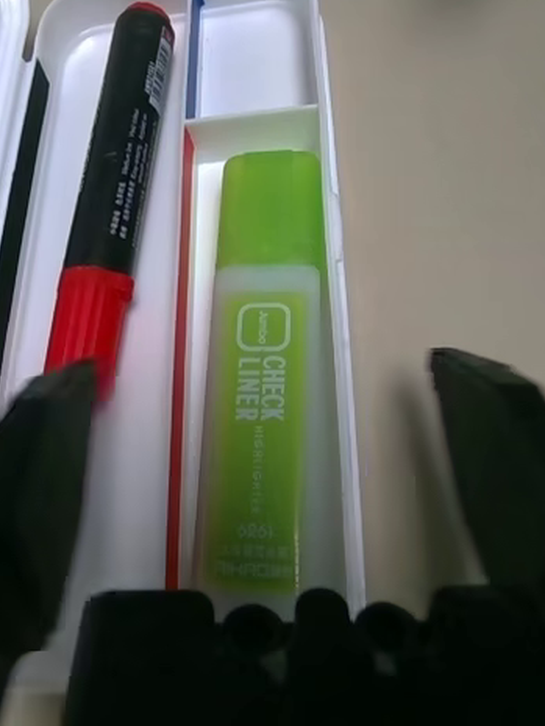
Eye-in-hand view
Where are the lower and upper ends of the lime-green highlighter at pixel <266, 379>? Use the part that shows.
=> <247, 612> and <283, 151>
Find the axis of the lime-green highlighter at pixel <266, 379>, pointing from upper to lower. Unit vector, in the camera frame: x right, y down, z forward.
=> (-0.07, 0.92, -0.37)
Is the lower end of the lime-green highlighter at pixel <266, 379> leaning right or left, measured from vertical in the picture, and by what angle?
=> Left by 4 degrees.
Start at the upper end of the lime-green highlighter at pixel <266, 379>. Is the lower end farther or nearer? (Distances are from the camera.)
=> Nearer.
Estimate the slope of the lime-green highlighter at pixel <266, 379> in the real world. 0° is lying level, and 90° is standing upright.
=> 0 degrees.
